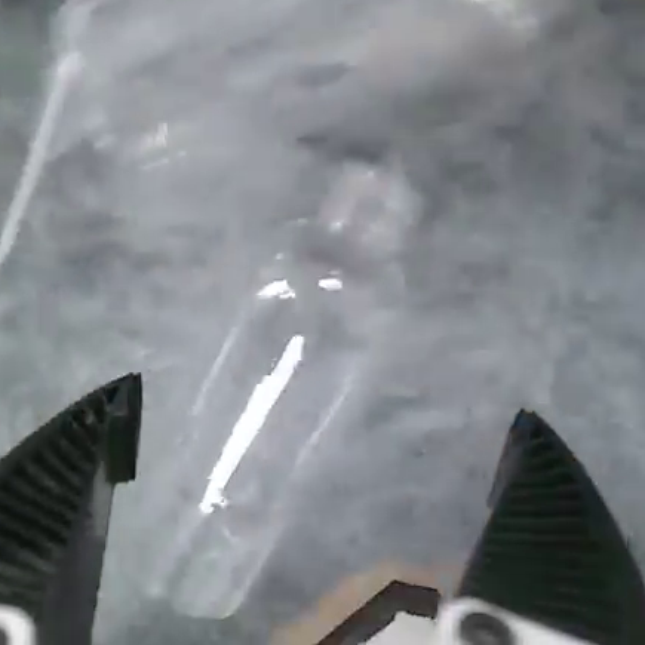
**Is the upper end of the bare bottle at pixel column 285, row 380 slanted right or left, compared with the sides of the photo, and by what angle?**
25 degrees right

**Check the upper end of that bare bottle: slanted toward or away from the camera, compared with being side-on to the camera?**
toward the camera

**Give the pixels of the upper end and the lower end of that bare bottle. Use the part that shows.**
column 386, row 164 and column 177, row 610

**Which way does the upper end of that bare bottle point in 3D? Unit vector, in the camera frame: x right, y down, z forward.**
x=0.41, y=-0.88, z=-0.24

